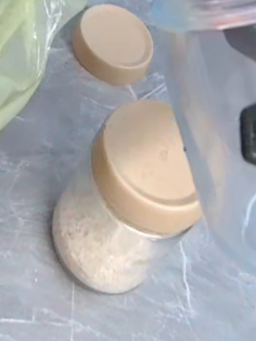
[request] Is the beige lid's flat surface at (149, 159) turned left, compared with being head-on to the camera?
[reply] no
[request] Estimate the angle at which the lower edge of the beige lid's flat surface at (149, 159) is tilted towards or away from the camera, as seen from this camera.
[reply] towards by 35°
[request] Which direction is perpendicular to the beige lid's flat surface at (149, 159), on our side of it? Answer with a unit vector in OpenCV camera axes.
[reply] (0.35, -0.52, -0.78)
